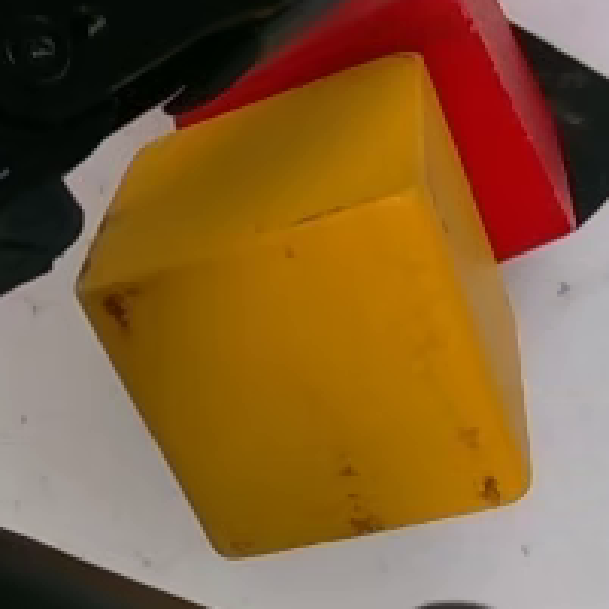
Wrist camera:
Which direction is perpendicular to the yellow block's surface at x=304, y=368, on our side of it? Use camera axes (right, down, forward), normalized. (-0.08, 0.52, -0.85)
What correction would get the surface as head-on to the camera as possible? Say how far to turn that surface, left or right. turn it right by 6 degrees
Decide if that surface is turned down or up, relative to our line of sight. down
